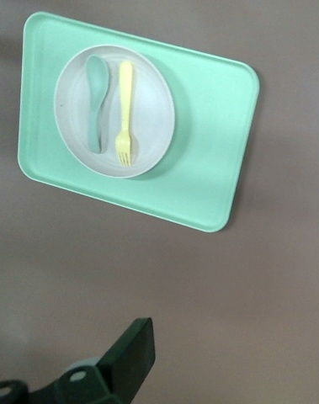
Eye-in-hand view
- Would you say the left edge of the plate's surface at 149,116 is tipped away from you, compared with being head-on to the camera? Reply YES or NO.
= YES
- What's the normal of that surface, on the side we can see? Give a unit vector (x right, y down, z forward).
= (-0.40, 0.24, -0.88)
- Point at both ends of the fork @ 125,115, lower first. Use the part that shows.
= 123,165 and 127,61
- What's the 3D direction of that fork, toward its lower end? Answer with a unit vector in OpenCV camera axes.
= (-0.06, 0.96, 0.28)
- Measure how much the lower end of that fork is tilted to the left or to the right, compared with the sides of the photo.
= Left by 3°.
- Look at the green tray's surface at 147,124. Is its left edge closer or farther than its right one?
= Farther.
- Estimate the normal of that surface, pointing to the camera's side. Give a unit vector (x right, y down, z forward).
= (-0.46, 0.23, -0.86)
